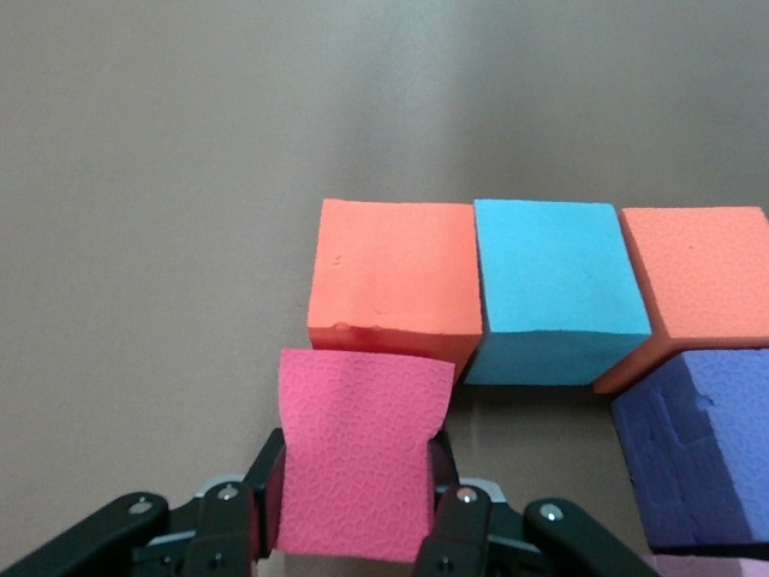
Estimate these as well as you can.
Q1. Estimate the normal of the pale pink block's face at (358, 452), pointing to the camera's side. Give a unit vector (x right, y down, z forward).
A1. x=0.04, y=-0.44, z=-0.90

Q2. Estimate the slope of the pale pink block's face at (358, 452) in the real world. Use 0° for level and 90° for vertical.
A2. 4 deg

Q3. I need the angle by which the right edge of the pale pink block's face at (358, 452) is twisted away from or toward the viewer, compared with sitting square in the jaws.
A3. 3 deg away

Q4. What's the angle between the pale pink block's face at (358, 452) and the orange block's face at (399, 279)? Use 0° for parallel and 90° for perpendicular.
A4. 5 deg

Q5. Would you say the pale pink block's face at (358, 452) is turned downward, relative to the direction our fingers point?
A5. no

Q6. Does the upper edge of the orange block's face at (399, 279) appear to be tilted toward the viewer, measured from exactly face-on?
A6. no

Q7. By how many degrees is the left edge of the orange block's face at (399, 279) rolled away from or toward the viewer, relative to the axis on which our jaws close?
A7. 3 deg toward

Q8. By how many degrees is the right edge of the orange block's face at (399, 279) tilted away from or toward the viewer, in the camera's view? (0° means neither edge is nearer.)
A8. 4 deg away

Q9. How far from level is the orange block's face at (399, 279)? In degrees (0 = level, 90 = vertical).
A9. 2 deg

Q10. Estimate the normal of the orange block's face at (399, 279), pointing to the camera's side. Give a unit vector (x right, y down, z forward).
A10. x=0.03, y=-0.51, z=-0.86

